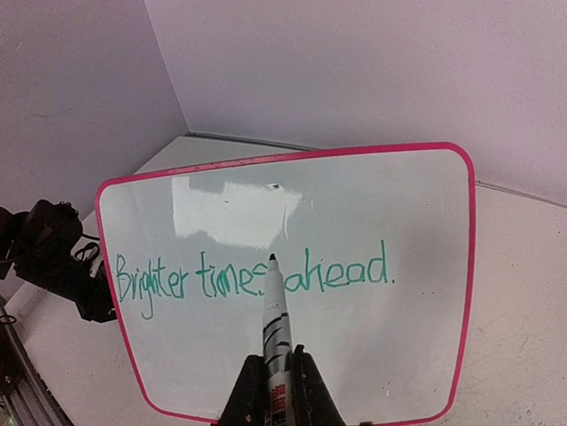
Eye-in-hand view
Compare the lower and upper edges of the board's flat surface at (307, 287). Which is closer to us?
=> The upper edge
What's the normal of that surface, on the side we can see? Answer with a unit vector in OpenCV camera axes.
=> (-0.15, 0.16, -0.97)
